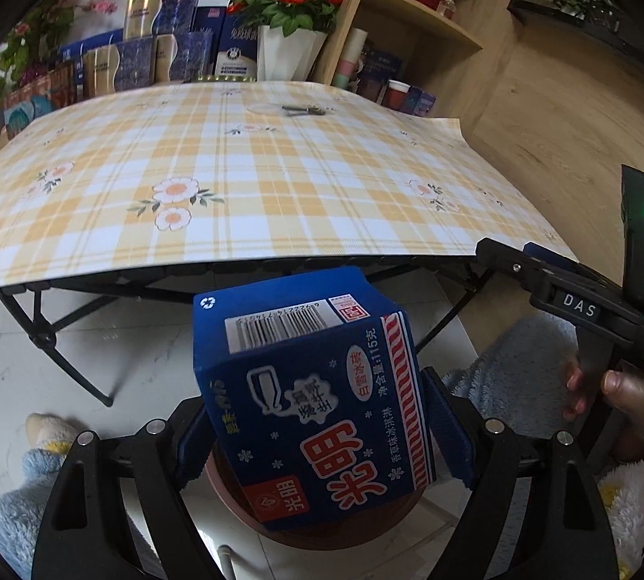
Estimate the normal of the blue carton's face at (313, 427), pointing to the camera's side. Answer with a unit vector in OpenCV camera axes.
(0.23, -0.09, -0.97)
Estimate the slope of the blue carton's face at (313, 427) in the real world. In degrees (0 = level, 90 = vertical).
32 deg
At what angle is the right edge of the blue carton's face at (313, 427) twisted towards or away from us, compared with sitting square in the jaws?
13 deg away
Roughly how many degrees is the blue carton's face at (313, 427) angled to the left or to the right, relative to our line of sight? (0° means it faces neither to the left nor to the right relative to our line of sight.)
12 deg right
